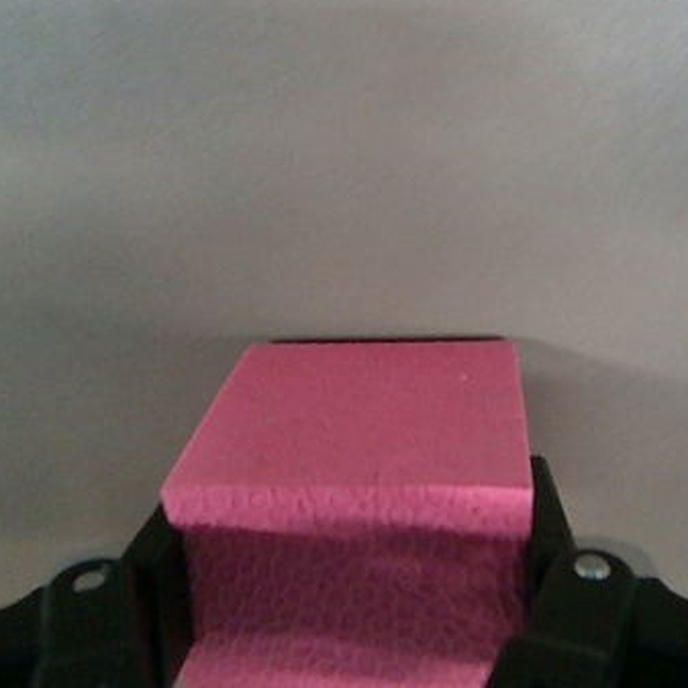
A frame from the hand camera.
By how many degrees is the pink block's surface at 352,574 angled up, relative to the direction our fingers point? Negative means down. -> -5
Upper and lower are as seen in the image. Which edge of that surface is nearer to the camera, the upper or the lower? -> Upper.
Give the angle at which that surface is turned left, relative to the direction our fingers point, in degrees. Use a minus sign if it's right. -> 5
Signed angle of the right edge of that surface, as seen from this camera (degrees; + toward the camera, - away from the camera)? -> 10
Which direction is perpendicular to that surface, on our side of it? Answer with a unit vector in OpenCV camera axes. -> [-0.16, 0.36, -0.92]
